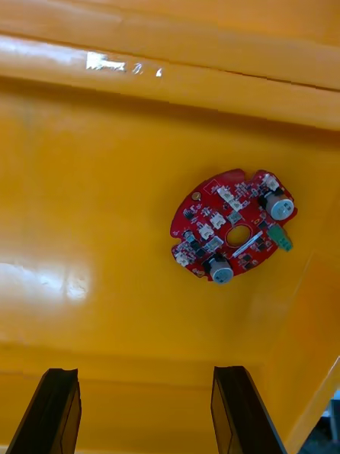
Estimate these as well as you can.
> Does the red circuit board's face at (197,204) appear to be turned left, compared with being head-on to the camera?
No.
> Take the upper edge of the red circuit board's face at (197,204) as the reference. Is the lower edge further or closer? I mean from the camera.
Further.
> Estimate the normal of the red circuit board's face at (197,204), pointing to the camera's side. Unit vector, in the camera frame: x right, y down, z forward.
[0.20, 0.51, -0.83]
